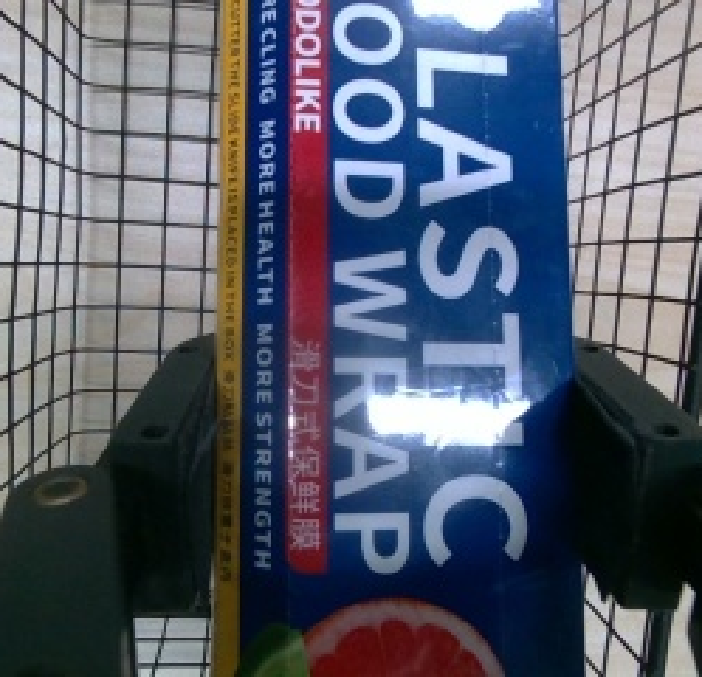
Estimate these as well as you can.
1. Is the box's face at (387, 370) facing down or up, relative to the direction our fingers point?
Up.
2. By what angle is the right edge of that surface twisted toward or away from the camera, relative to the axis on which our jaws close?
Away by 7 degrees.
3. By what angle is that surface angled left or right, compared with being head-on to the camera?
Right by 13 degrees.
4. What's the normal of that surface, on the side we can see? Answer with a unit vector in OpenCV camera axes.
[0.16, -0.13, -0.98]
